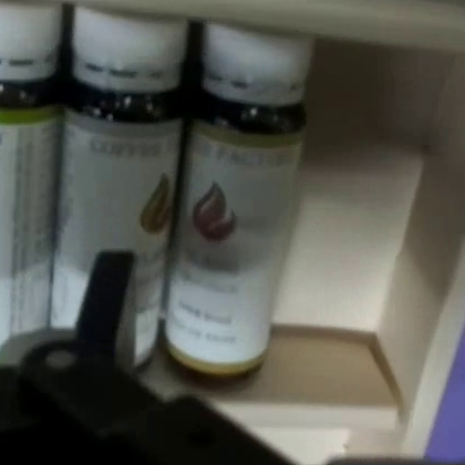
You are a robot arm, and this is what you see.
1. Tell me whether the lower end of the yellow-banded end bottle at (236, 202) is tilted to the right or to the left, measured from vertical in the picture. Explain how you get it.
Ends: lower (210, 375); upper (263, 29)
Result: To the left.
